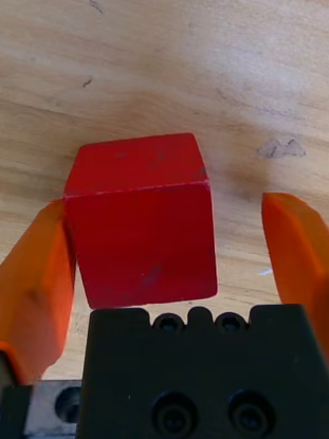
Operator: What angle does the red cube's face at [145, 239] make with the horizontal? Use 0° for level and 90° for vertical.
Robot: 2°
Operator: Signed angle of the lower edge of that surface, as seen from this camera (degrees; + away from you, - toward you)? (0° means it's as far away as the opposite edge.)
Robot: 32
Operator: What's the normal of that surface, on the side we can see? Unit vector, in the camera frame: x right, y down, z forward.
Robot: (0.01, 0.49, -0.87)
